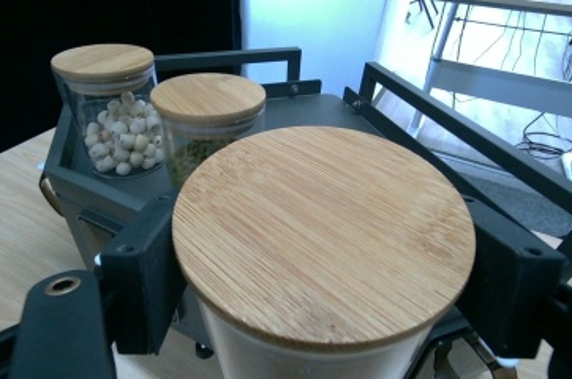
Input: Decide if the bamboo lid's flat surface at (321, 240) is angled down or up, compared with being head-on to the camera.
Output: up
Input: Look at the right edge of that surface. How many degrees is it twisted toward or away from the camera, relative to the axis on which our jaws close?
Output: 1 degree toward
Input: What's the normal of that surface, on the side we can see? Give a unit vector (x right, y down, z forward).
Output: [0.00, -0.73, -0.68]
